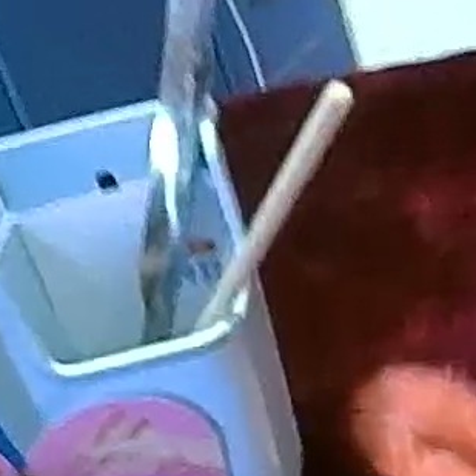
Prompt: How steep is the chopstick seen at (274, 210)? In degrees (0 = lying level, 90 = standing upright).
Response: 49°

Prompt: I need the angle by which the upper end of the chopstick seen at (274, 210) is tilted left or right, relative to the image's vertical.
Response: 29° right

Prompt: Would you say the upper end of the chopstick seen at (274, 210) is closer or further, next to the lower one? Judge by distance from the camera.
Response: closer

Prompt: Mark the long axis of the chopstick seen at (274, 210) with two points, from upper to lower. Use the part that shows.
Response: (345, 83) and (201, 338)

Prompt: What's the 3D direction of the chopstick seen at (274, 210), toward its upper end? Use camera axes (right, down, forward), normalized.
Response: x=0.30, y=-0.54, z=-0.78

